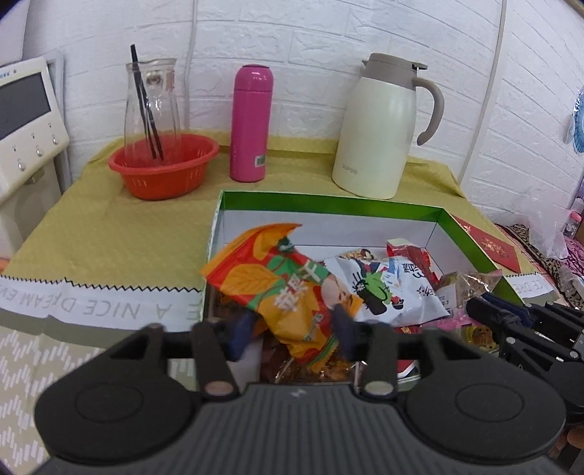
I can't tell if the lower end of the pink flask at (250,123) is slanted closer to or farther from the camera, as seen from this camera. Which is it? farther from the camera
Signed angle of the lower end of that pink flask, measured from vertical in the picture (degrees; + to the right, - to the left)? -3
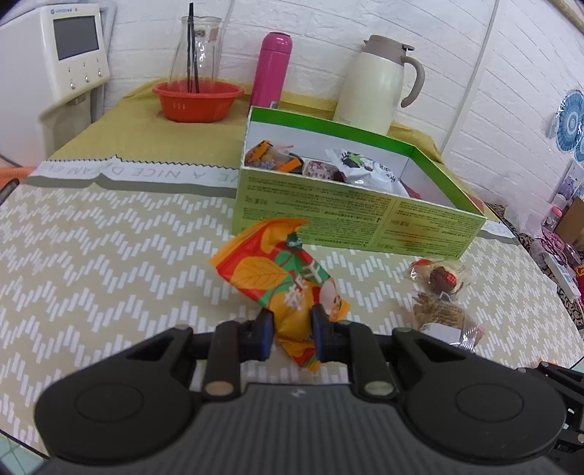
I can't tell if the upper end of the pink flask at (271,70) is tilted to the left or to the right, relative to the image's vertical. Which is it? to the right
